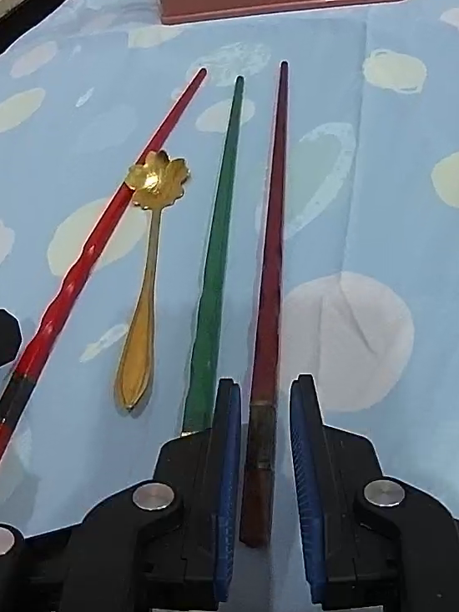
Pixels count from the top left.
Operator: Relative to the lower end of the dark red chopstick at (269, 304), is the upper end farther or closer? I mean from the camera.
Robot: Farther
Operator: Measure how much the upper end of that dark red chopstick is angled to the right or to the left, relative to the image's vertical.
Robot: 4° to the right
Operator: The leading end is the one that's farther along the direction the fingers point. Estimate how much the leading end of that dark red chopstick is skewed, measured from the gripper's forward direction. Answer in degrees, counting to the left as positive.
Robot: -4
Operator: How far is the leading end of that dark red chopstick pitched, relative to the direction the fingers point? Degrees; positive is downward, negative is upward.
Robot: -34
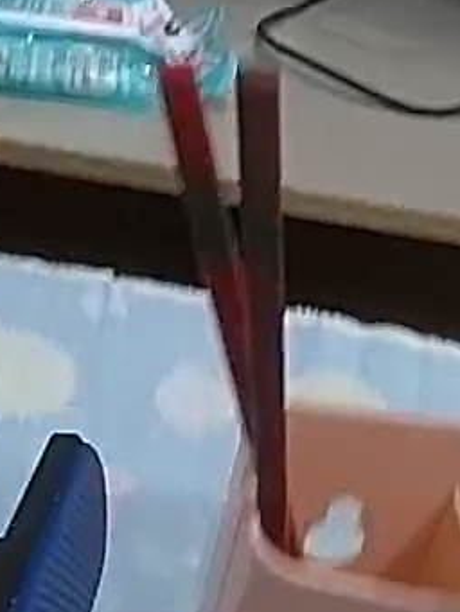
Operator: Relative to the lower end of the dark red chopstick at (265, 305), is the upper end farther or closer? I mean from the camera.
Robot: Closer
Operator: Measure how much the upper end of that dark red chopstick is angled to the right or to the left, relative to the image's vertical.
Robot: 2° to the left
